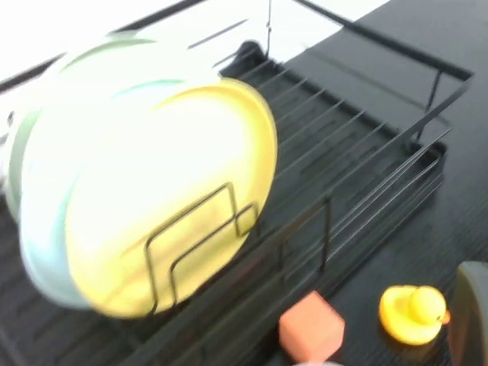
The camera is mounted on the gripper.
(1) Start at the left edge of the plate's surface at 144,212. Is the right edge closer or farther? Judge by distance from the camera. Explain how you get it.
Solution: Normal (right, down, forward): [0.62, 0.25, -0.75]
Result: farther
